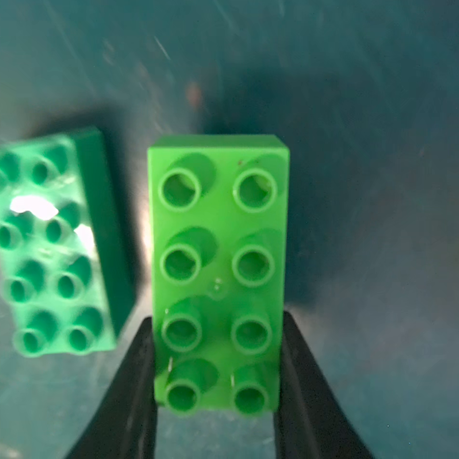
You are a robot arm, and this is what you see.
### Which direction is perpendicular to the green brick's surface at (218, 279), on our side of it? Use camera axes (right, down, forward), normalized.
x=0.05, y=0.35, z=-0.93

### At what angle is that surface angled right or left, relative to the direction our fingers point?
Left by 3°

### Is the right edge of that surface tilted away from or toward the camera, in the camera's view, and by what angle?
Away by 1°

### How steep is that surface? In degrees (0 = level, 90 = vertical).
6°

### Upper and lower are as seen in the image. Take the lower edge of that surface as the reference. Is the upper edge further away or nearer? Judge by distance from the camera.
Nearer

